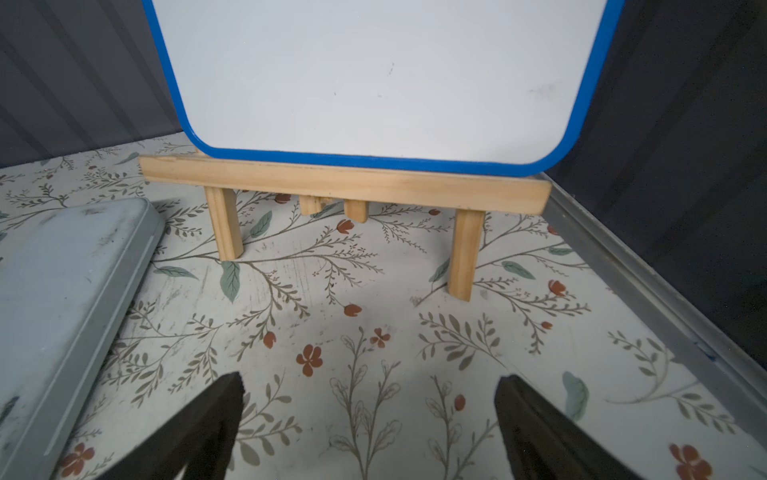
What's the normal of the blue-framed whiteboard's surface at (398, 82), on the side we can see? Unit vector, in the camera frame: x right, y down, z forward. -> [-0.17, 0.50, -0.85]
